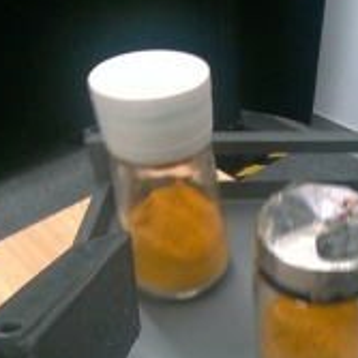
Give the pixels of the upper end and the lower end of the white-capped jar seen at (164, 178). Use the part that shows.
(140, 51) and (188, 297)
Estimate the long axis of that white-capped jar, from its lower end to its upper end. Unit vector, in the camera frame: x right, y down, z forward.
[-0.13, -0.83, -0.55]
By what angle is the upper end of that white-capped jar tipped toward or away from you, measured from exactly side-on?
35° toward
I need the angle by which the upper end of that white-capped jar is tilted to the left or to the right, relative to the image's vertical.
11° left
